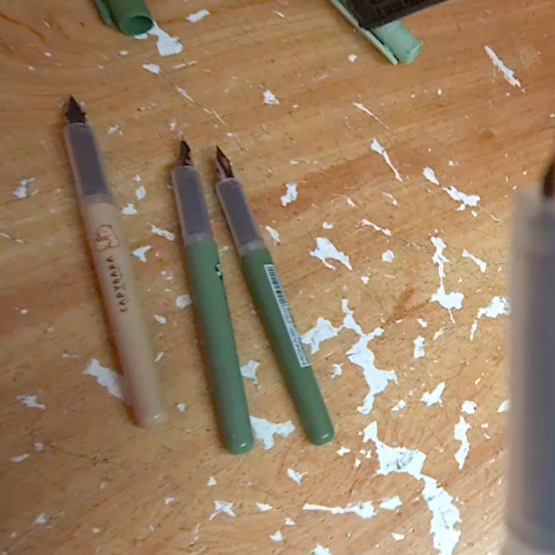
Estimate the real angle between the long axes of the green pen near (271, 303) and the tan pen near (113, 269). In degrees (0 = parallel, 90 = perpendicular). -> 6 degrees
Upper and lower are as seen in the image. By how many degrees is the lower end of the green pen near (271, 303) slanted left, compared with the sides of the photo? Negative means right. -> -21
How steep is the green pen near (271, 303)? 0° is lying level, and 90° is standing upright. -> 1 degree
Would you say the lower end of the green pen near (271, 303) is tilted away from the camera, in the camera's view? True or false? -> False
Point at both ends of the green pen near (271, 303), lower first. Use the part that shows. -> (324, 444) and (213, 149)
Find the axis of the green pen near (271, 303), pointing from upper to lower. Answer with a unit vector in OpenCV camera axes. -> (0.32, 0.90, -0.29)
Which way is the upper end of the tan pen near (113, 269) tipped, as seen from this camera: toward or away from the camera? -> Away
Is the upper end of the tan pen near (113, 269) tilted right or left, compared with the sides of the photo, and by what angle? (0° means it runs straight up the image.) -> 14 degrees left
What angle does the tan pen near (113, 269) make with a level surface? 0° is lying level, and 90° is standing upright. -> 2 degrees
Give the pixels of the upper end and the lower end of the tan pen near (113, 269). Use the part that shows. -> (69, 96) and (153, 425)
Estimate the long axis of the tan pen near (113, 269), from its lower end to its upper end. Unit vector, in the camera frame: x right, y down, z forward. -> (-0.23, -0.93, 0.27)
